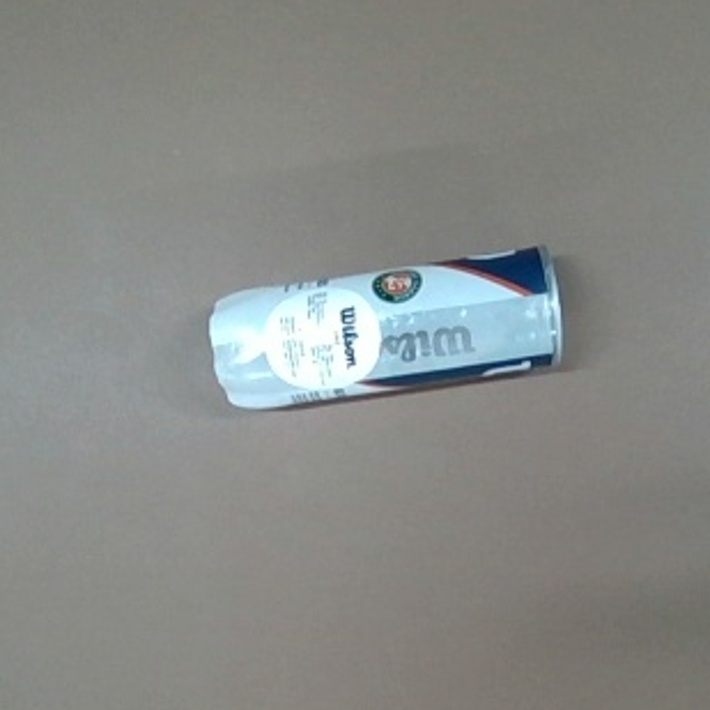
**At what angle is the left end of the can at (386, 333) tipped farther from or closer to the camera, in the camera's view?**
3 degrees farther from the camera.

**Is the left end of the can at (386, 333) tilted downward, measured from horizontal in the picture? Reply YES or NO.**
YES

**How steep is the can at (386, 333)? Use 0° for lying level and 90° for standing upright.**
1 degree.

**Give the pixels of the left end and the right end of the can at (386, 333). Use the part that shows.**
(213, 367) and (560, 299)

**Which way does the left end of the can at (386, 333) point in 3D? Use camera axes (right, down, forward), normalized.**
x=-0.98, y=0.19, z=0.10

